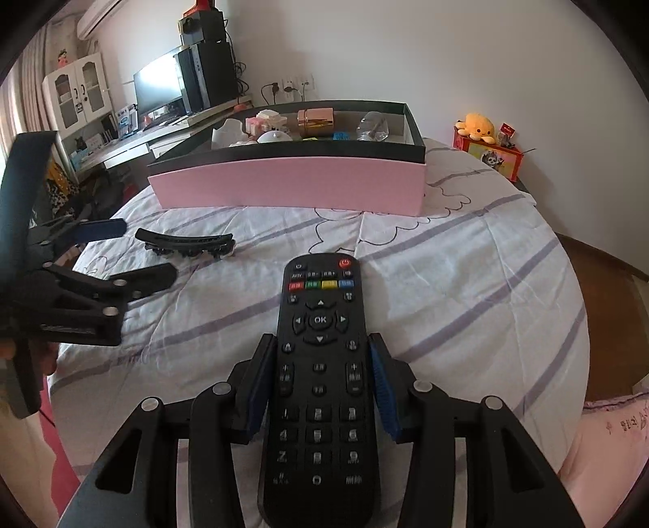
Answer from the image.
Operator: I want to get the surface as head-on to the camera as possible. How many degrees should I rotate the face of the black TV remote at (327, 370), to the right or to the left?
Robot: Turn it 3 deg to the right.
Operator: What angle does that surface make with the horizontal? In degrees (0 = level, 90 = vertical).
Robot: 2 deg.
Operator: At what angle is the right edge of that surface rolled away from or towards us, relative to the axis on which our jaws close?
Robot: 5 deg towards us.
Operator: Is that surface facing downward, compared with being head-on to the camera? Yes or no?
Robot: No.
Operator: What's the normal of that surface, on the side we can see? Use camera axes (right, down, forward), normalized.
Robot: x=-0.06, y=-0.73, z=-0.68
